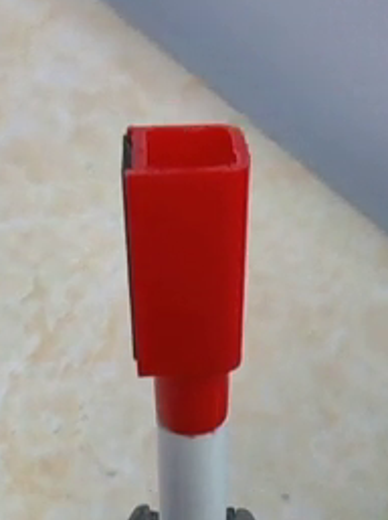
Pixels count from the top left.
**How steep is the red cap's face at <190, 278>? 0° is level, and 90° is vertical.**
65°

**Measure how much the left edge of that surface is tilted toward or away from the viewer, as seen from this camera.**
toward by 8°

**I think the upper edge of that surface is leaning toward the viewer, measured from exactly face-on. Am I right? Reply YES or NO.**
YES

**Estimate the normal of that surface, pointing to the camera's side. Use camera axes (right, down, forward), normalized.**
x=0.13, y=0.42, z=-0.90

